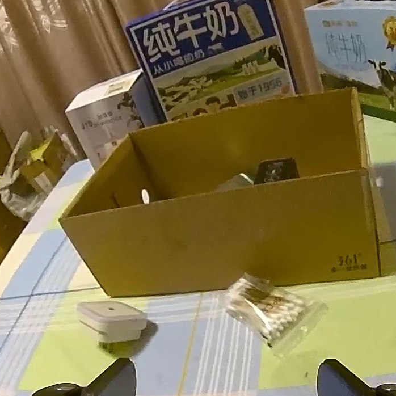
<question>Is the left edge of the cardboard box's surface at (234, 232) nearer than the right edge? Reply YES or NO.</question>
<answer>NO</answer>
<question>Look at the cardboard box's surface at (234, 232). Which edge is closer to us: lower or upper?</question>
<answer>Upper.</answer>
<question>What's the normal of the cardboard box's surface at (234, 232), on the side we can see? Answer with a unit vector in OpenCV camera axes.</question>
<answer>(-0.24, 0.58, -0.78)</answer>
